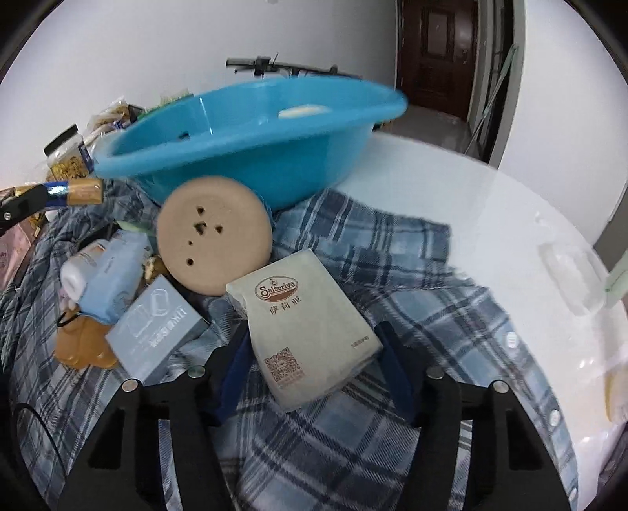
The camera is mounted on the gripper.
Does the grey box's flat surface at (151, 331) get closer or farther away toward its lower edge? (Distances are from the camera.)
closer

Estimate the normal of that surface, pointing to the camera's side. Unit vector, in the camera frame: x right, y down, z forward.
(0.11, -0.55, -0.83)

